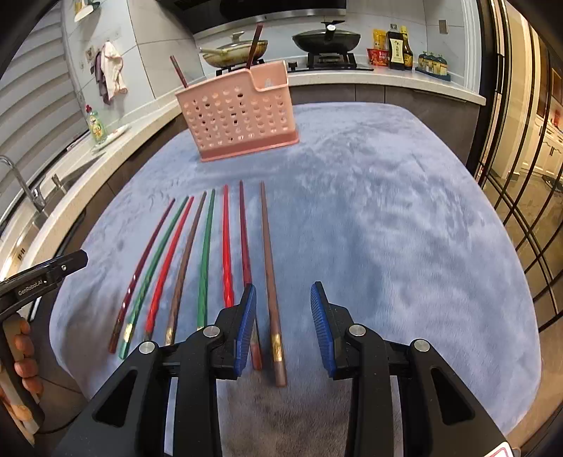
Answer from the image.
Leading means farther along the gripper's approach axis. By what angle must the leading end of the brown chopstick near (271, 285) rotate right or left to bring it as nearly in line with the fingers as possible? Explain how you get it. Ends: upper (262, 181); lower (282, 387)
Axis, lower to upper (right, down, forward): [-0.11, -0.71, 0.70]
Fingers: [0.00, -0.22, 0.98]
Result: Turn it right by 8°.
